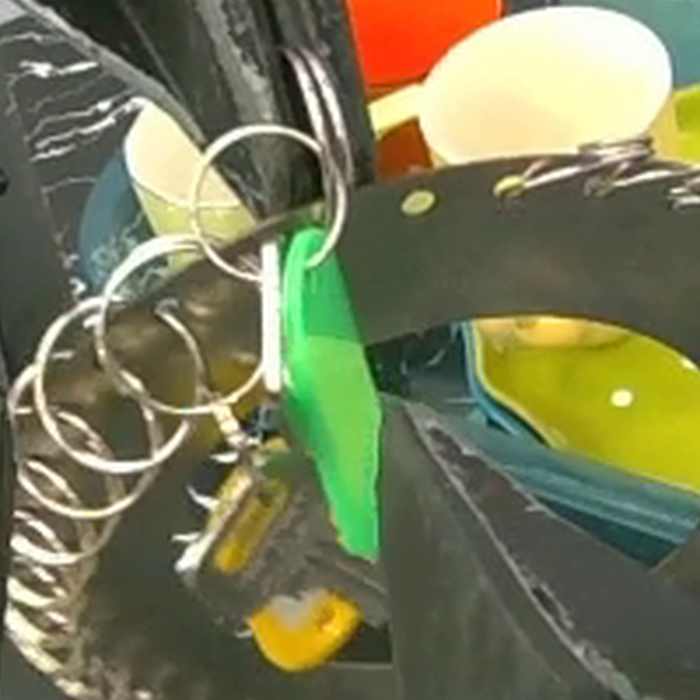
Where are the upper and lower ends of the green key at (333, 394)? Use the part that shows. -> (296, 232) and (371, 562)
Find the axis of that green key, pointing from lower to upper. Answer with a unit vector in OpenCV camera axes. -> [-0.21, -0.96, -0.20]
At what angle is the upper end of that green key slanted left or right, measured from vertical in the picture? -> left by 13 degrees
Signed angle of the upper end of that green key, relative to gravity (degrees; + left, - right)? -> -6
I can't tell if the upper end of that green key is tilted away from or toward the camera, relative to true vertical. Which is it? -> away from the camera
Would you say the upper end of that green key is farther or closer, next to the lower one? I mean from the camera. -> closer
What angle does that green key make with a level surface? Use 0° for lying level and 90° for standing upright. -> 52 degrees
